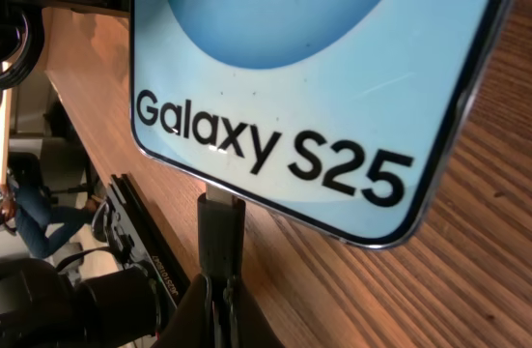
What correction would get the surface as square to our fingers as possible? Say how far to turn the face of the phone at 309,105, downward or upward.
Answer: Turn it 10 degrees downward
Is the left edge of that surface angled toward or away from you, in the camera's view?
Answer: Away from me
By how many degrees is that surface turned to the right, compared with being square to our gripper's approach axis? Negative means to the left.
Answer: -38
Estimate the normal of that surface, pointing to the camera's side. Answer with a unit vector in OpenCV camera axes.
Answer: x=-0.49, y=0.19, z=-0.85
